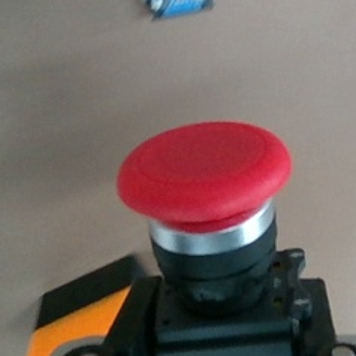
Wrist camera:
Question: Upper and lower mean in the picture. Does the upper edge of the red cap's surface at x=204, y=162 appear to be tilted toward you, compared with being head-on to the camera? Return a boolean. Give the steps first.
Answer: Normal (right, down, forward): [-0.13, -0.83, -0.55]
Result: False

